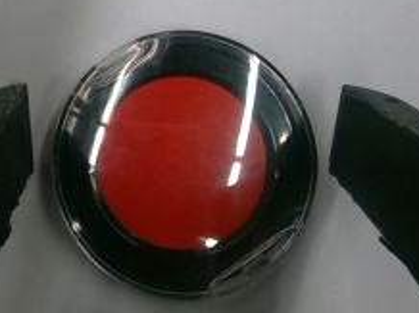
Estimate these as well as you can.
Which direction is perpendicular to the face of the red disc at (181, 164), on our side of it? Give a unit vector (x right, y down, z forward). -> (0.15, 0.04, -0.99)
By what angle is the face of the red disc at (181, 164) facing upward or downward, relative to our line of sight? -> 3 deg down
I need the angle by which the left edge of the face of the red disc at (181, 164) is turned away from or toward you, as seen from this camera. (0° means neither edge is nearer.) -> 5 deg toward
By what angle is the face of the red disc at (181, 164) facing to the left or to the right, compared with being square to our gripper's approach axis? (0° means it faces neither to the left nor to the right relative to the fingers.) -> 0 deg
